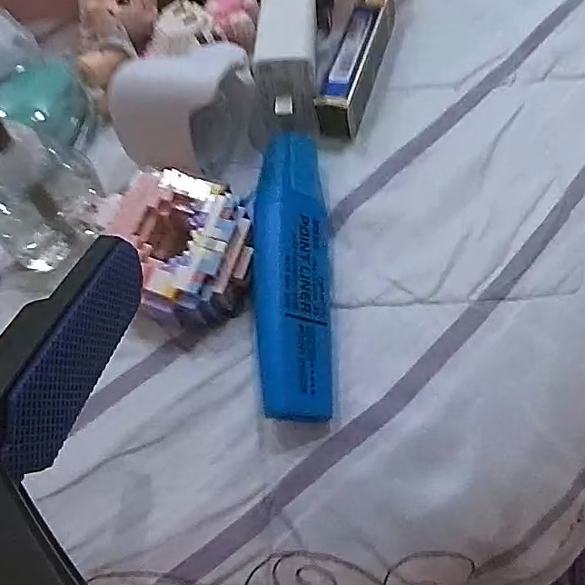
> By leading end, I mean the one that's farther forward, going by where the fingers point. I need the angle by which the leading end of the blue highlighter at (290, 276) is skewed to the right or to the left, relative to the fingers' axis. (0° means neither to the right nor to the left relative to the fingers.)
Left by 6 degrees
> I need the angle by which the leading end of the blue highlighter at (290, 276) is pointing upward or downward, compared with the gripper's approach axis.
Up by 31 degrees
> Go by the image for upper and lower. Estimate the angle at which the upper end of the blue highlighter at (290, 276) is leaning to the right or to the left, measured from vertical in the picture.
Left by 1 degree
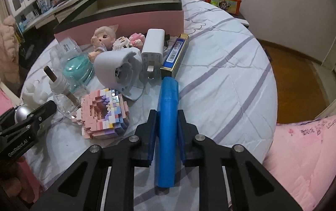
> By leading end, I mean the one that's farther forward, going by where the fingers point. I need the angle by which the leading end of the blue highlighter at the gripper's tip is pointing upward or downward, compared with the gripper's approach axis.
Up by 42 degrees
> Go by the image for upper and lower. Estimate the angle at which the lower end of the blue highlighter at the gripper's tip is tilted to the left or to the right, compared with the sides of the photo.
Left by 2 degrees
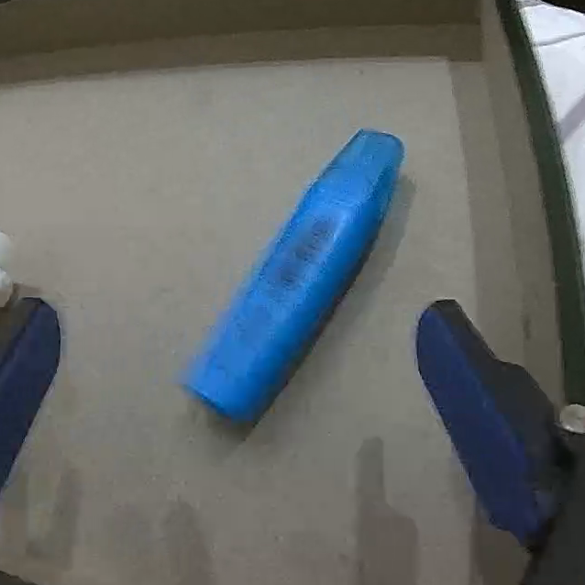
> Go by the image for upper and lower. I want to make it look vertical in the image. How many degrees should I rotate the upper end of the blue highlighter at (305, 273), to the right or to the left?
Turn it left by 32 degrees
